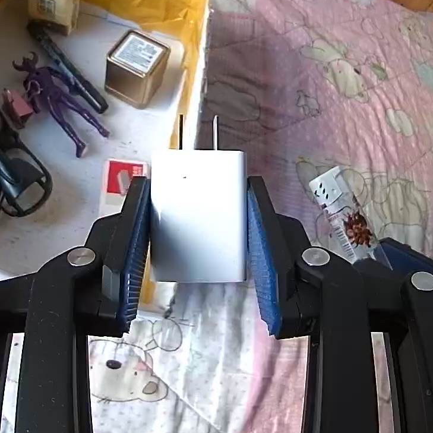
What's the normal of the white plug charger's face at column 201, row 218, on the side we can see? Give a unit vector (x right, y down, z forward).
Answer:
[0.06, 0.00, -1.00]
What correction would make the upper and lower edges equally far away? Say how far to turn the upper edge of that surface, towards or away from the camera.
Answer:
0°.
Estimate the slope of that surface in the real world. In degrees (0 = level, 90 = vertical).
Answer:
23°.
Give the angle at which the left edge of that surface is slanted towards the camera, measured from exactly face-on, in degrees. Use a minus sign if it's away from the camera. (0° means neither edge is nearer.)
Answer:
1
